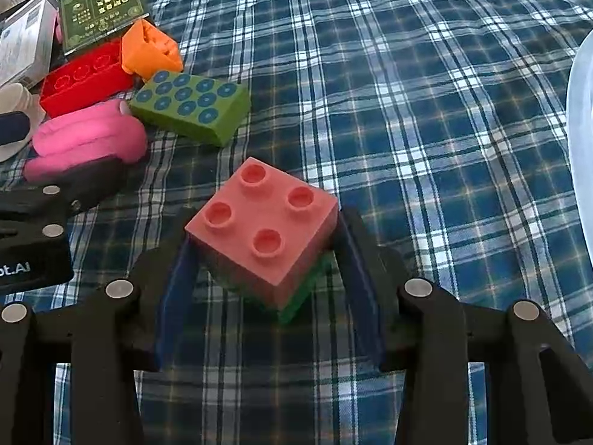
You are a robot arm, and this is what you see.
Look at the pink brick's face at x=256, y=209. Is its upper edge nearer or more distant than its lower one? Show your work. Normal (right, down, forward): [-0.05, -0.39, -0.92]
Result: more distant
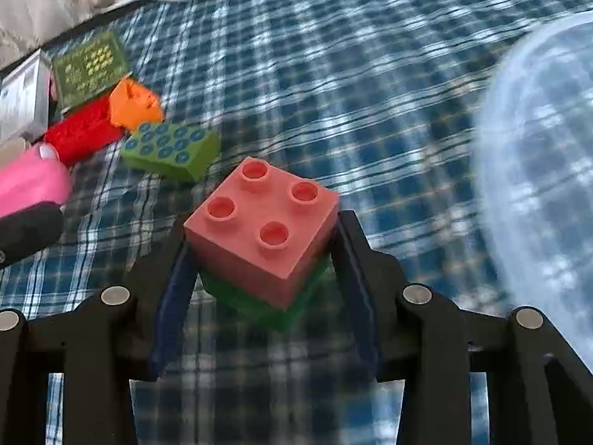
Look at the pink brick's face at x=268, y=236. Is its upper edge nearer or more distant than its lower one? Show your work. Normal (right, down, forward): [-0.01, -0.50, -0.87]
Result: more distant
